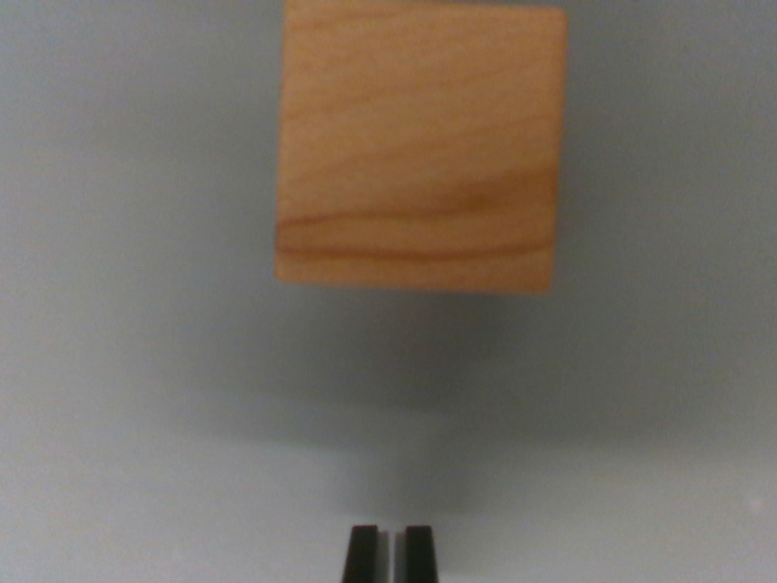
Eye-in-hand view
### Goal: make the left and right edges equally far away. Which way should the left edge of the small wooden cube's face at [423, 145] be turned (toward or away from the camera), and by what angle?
Turn it away from the camera by 3 degrees.

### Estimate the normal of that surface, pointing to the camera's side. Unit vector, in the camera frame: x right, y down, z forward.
x=0.00, y=0.06, z=-1.00

